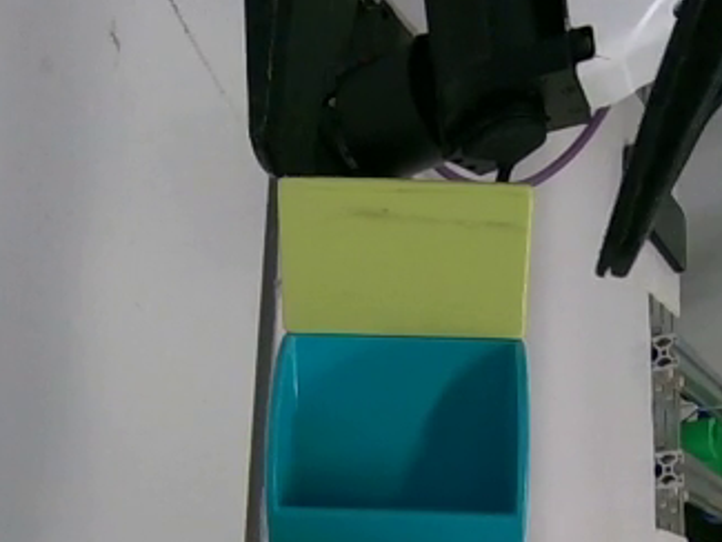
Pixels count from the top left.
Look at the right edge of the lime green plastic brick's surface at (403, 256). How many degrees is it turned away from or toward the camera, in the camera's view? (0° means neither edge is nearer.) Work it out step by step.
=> Normal (right, down, forward): [-0.09, 0.13, -0.99]
Result: toward by 3 degrees
